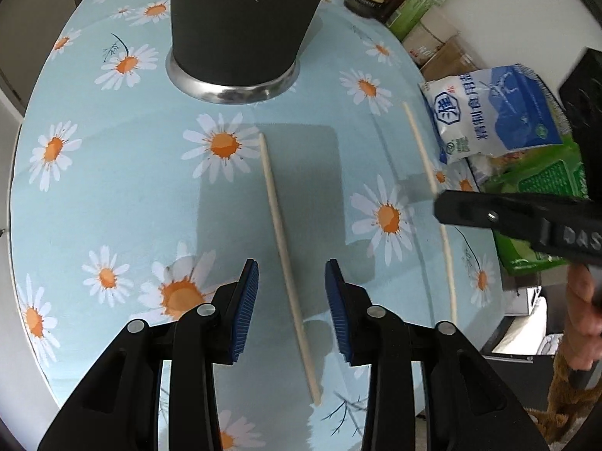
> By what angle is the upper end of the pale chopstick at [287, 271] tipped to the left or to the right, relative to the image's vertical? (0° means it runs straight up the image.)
left by 12 degrees
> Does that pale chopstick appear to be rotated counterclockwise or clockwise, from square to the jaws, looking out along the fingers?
CCW
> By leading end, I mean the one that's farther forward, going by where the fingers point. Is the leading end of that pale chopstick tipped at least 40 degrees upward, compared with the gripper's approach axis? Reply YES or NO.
YES
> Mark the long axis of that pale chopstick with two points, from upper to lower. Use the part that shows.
[260, 133] and [318, 405]
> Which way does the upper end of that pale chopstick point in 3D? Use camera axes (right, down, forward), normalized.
(-0.21, -0.97, 0.12)
